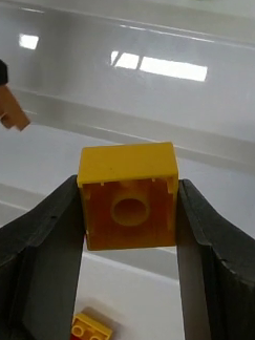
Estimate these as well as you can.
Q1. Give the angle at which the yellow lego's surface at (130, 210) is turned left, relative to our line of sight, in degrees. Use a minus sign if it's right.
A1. -1

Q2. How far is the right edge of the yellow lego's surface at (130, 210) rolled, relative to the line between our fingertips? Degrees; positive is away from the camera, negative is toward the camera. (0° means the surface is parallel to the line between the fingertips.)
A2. 3

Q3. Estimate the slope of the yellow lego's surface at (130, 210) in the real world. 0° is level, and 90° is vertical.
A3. 24 deg

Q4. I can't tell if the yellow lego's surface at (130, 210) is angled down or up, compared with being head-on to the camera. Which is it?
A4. Down

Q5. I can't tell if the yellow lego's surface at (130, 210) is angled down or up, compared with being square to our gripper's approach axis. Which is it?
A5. Up

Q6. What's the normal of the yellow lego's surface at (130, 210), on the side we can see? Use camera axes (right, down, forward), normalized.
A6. [0.00, 0.53, -0.85]

